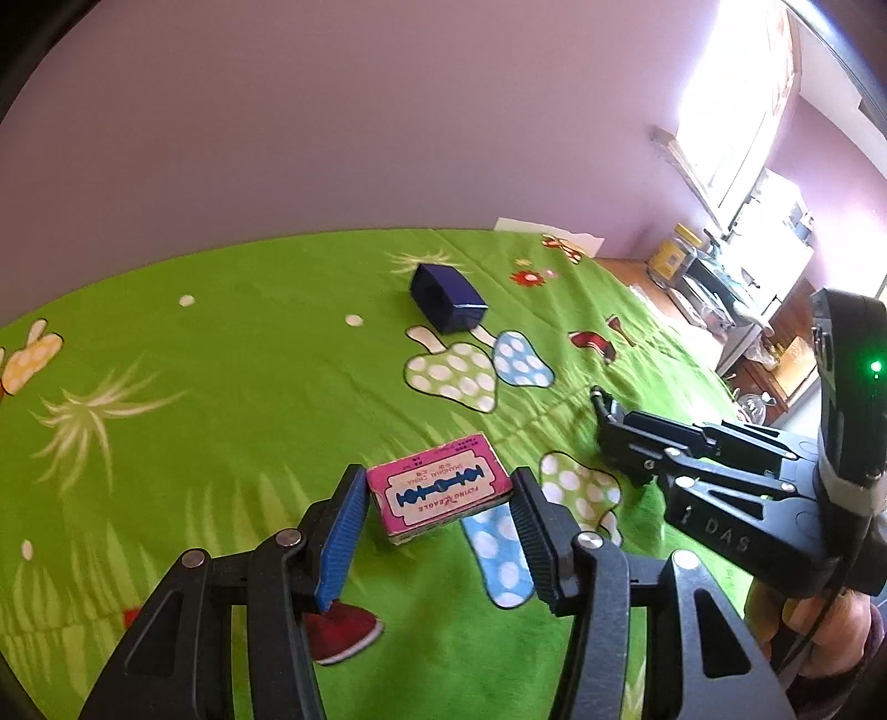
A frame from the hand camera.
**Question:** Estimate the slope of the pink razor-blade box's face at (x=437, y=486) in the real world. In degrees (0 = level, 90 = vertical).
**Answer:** 14°

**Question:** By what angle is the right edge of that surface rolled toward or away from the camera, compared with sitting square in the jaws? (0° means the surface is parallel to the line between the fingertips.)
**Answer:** 2° away

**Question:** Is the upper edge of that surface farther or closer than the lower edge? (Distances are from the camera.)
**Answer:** Farther

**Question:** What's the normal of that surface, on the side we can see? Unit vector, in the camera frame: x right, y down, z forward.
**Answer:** [0.06, -0.66, -0.75]

